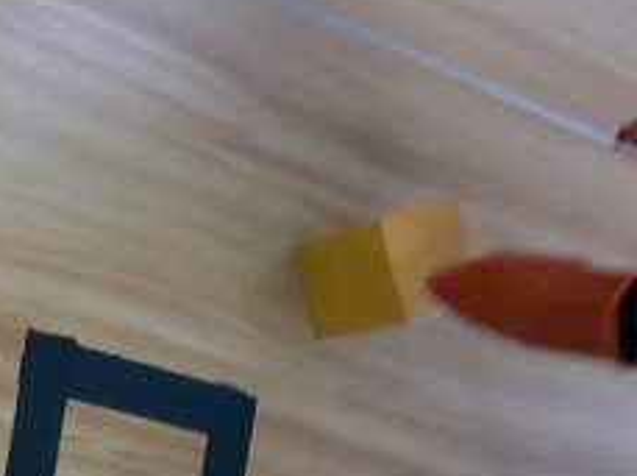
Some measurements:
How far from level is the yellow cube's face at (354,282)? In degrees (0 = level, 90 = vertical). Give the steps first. Normal (right, down, forward): [-0.64, 0.20, -0.74]
Up: [0.71, -0.19, -0.68]
Result: 90 deg
